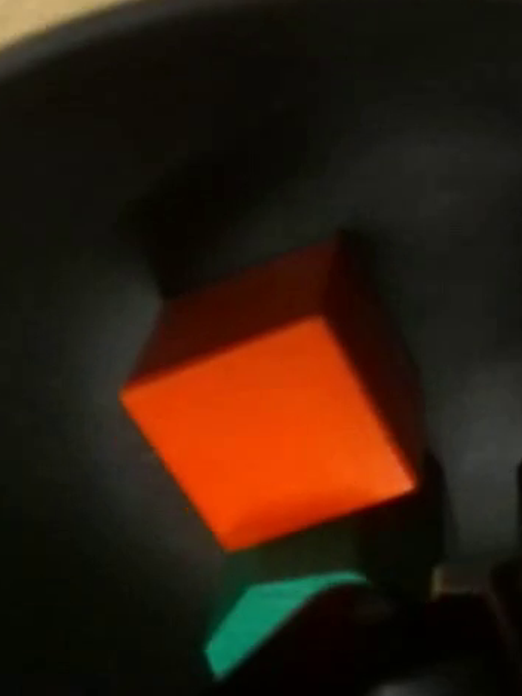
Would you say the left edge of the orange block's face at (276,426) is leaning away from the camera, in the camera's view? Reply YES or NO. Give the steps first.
Normal (right, down, forward): [-0.17, 0.49, -0.86]
Result: YES
